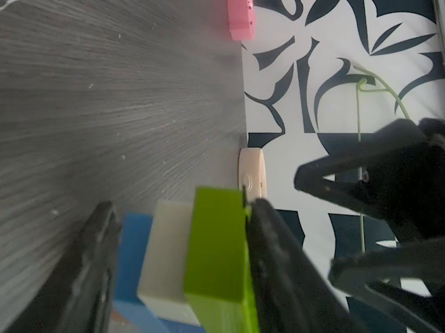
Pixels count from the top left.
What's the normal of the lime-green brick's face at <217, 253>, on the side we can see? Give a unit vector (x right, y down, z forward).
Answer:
[-0.07, -0.41, -0.91]
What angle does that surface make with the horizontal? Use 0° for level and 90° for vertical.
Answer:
84°
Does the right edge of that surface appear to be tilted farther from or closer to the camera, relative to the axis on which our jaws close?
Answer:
Closer
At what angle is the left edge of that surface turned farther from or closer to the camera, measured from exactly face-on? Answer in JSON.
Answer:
{"direction": "farther", "degrees": 5}
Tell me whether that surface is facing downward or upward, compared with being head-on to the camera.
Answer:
Up
